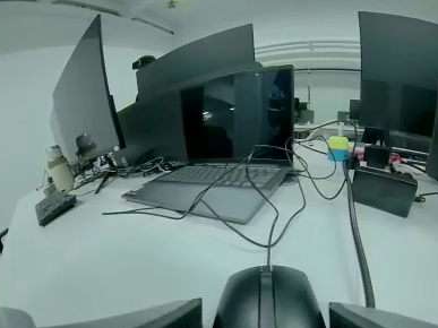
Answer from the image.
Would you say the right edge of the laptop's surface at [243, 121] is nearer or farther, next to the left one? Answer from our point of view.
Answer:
nearer
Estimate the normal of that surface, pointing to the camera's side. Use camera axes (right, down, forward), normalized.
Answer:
(-0.61, 0.19, -0.77)
